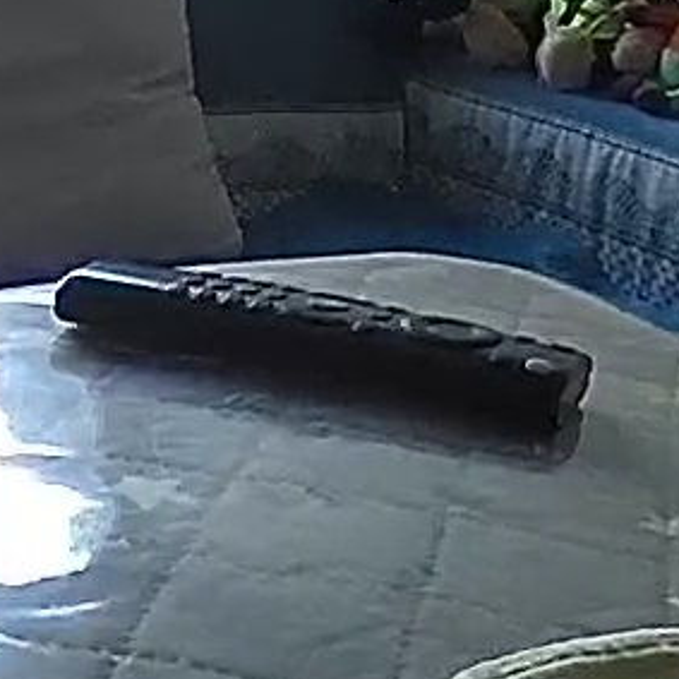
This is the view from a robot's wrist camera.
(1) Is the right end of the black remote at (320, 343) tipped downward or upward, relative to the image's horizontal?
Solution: Downward
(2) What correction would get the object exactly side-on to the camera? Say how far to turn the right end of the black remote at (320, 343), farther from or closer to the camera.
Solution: Turn it 17 deg farther from the camera
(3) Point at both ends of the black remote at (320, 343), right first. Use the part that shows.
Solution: (584, 402) and (53, 296)
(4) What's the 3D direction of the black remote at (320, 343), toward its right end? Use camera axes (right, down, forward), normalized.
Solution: [0.94, 0.20, -0.28]
